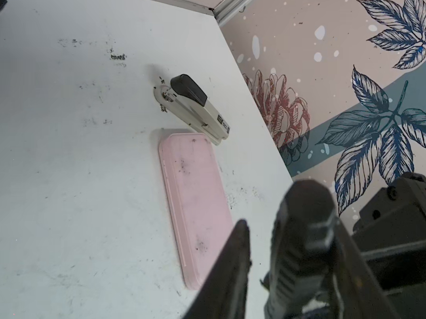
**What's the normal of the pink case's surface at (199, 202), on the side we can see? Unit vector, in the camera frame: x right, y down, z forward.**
[0.65, -0.36, -0.67]

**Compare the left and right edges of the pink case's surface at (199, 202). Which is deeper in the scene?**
Right.

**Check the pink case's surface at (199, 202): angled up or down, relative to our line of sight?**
Up.

